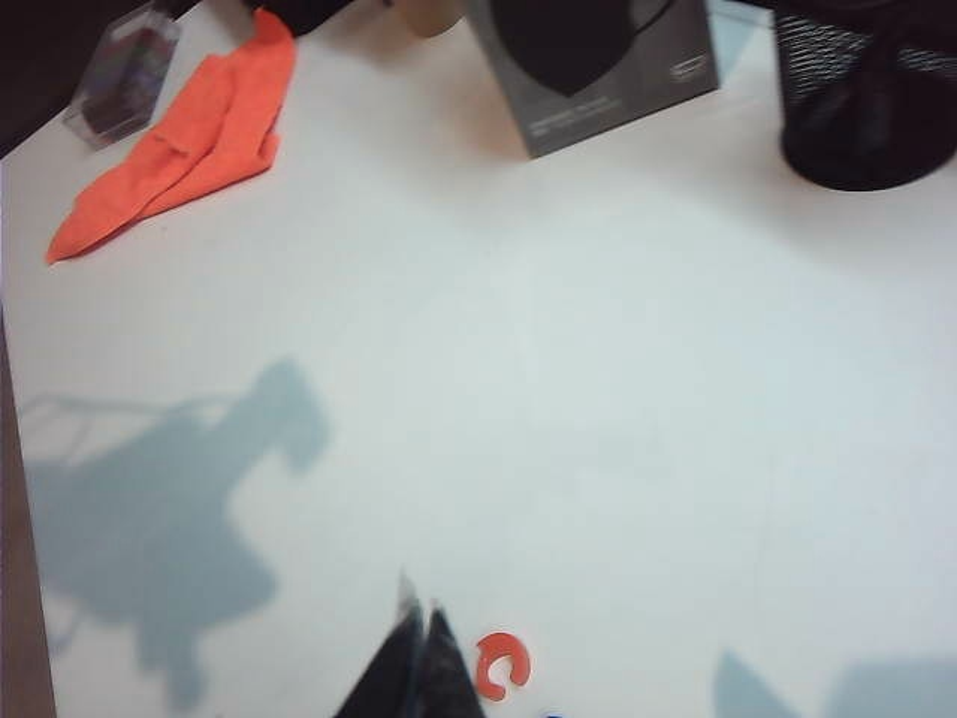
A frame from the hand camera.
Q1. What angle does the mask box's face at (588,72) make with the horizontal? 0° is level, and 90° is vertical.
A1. 90 degrees.

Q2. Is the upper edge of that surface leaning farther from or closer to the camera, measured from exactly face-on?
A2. Closer to the camera.

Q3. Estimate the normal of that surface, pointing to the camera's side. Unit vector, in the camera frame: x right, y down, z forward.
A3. x=0.01, y=0.81, z=-0.59

